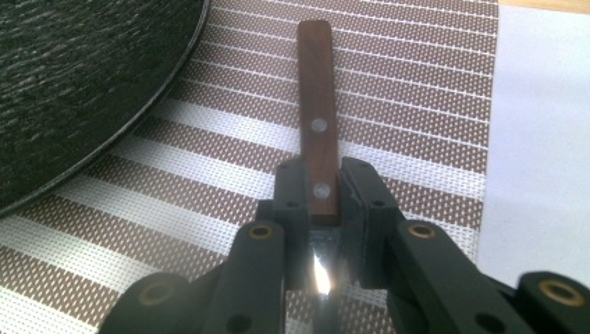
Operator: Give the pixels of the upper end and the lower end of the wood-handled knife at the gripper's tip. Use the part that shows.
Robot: (313, 20) and (324, 216)
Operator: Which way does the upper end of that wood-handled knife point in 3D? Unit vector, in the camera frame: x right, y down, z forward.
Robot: [-0.01, -0.91, 0.40]
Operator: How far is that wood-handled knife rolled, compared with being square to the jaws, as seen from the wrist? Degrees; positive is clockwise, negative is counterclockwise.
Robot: -1
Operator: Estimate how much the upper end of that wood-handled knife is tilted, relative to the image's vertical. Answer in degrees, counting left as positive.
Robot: 3
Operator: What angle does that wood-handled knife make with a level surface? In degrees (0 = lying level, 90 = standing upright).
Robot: 3 degrees.
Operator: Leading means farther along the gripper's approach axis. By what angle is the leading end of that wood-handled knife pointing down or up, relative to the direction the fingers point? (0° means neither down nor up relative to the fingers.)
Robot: Up by 48 degrees.
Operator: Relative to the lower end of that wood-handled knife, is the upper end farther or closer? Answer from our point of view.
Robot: Farther.
